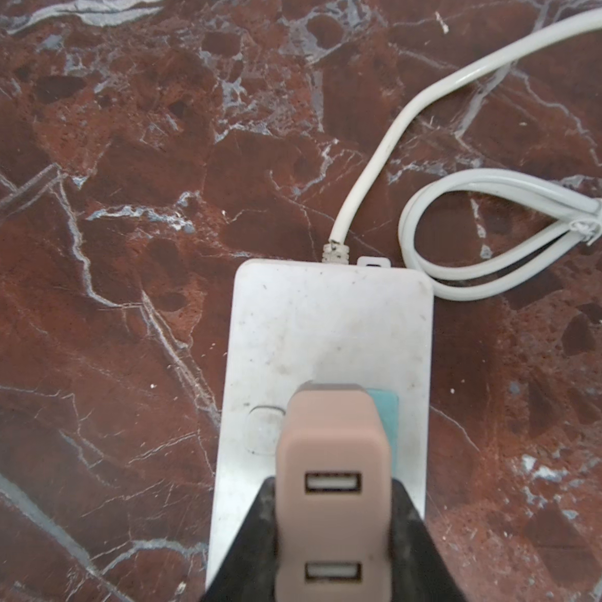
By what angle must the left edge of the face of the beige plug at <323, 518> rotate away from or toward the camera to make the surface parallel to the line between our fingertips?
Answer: turn it 2° toward the camera
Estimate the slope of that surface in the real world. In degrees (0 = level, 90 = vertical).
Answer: 4°
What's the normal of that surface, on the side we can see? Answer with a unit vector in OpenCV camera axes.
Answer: [-0.11, -0.03, -0.99]
